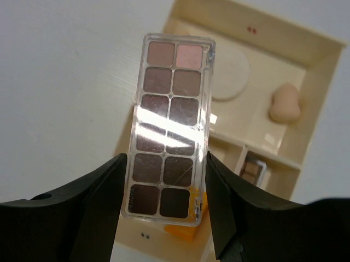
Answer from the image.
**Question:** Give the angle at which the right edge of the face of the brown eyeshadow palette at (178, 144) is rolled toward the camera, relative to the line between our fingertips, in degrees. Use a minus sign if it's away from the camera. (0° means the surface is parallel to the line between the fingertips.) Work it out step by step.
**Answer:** Normal (right, down, forward): [0.01, -0.16, -0.99]
Line between the fingertips: [1.00, 0.01, 0.00]
Result: 0

